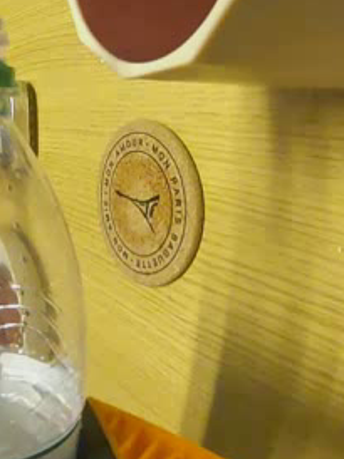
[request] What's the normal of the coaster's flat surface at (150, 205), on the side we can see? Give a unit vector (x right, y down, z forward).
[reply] (-0.79, 0.04, -0.61)
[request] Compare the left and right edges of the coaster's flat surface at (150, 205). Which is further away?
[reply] The left edge
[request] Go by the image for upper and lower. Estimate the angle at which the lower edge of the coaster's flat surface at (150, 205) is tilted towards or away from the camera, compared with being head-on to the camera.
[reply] Away from the camera by 1°
